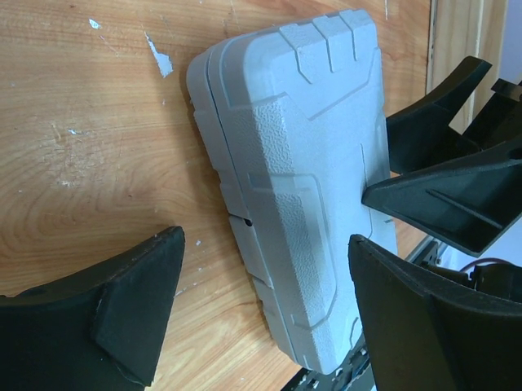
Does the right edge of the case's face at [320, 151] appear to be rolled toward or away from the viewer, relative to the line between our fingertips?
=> away from the viewer
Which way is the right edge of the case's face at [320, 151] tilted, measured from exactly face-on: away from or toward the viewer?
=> away from the viewer
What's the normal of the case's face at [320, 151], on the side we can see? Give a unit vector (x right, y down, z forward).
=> [0.73, 0.11, -0.67]
